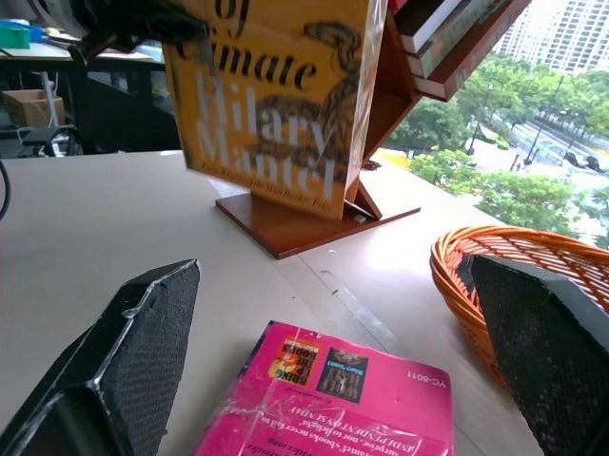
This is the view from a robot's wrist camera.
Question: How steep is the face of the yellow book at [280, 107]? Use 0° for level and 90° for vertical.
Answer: 75 degrees.

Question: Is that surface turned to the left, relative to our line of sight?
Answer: Yes.

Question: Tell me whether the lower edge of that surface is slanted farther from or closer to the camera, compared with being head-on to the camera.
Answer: Farther.

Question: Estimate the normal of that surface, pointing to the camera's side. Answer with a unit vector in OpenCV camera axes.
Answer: [-0.41, 0.63, -0.66]

